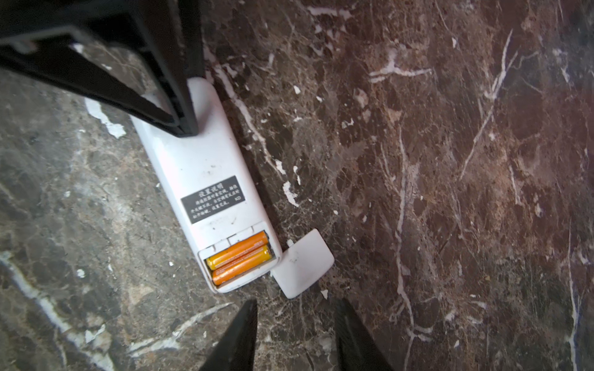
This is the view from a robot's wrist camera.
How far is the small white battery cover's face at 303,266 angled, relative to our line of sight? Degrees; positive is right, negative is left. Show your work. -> Normal (right, down, forward): x=0.24, y=-0.08, z=-0.97
Result: 16
